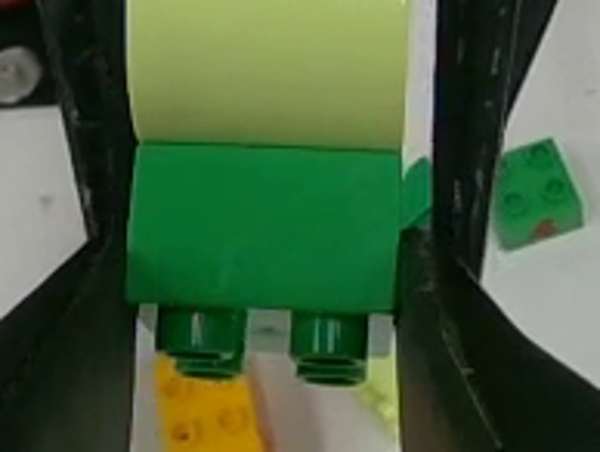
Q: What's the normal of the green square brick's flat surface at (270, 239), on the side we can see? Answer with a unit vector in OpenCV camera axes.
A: (-0.05, -0.13, -0.99)
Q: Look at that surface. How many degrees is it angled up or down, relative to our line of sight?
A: 7 degrees up
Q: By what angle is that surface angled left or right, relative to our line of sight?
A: 4 degrees left
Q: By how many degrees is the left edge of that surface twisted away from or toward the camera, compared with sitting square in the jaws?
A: 2 degrees away
